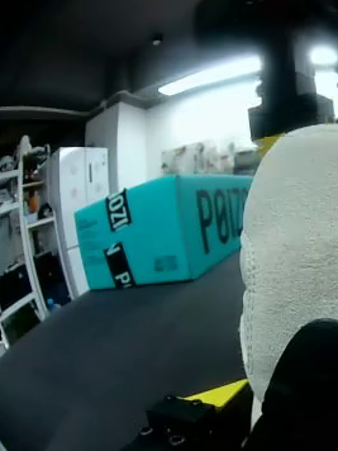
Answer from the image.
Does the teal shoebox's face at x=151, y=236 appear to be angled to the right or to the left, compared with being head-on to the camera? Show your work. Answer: Normal (right, down, forward): (-0.56, 0.17, -0.81)
Result: To the left.
